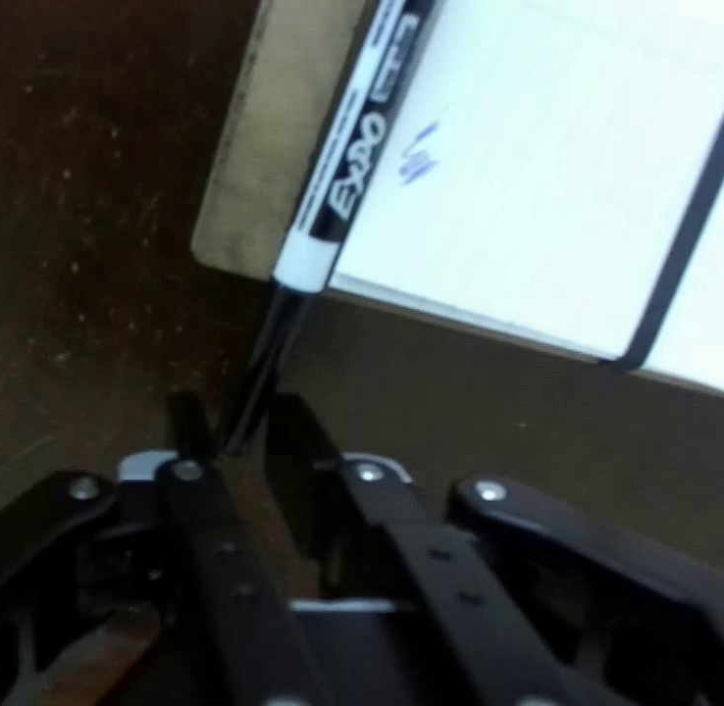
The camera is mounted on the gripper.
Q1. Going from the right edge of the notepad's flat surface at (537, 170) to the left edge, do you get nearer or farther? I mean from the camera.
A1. nearer

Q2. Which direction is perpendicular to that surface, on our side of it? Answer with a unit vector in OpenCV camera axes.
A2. [0.33, 0.32, -0.89]

